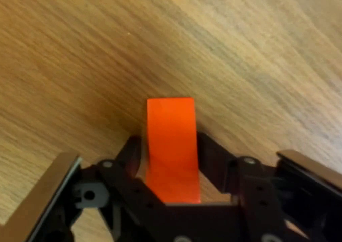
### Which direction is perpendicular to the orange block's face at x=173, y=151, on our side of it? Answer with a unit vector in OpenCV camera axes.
[0.19, -0.10, -0.98]

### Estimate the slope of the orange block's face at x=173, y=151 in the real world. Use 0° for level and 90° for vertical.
22°

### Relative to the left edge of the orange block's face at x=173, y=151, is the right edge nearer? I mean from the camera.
no

